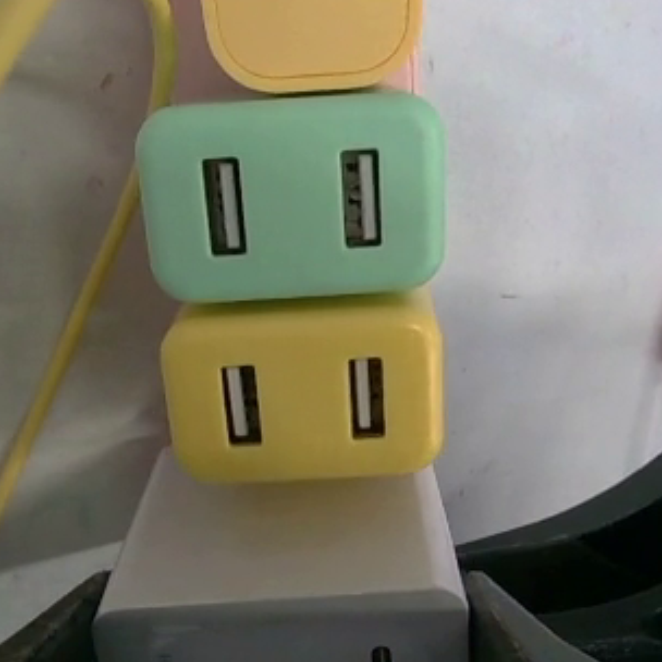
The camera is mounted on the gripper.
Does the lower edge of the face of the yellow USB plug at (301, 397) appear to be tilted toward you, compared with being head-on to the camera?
No.

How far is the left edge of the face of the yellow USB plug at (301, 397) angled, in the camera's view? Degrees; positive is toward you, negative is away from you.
-4

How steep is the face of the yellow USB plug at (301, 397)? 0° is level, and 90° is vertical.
49 degrees.

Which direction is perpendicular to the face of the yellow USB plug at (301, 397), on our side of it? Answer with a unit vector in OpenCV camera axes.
[-0.03, 0.26, -0.96]

